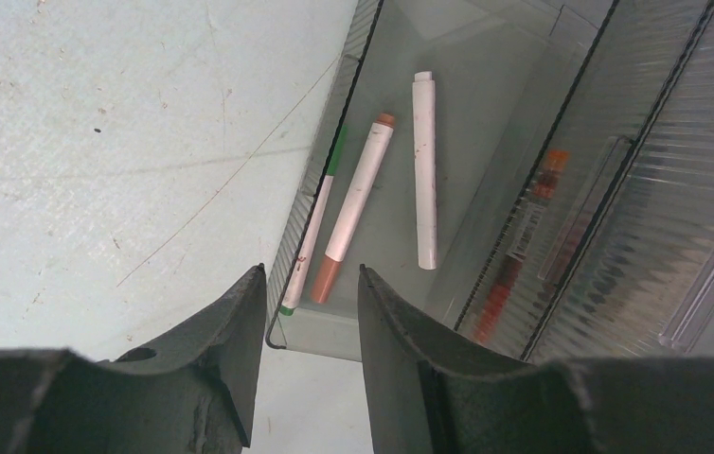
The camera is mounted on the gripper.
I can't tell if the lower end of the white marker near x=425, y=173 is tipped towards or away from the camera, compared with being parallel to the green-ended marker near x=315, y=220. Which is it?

away

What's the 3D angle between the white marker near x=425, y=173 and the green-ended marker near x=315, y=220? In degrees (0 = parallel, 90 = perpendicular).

24°

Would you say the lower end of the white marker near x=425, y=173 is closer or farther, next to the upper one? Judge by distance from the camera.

farther

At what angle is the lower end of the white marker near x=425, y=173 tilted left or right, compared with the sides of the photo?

right by 1°

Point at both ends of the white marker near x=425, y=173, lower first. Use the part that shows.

x=427, y=269 and x=423, y=72

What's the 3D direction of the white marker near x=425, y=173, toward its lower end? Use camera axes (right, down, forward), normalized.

[0.06, 0.96, 0.27]

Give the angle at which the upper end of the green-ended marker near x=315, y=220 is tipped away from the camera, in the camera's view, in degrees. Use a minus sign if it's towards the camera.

-5

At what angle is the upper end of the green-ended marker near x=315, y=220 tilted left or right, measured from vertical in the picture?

right by 17°

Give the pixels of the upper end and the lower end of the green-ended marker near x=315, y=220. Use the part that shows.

x=345, y=125 and x=286, y=315

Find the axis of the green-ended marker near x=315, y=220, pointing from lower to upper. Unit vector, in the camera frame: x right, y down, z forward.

[0.30, -0.95, -0.07]

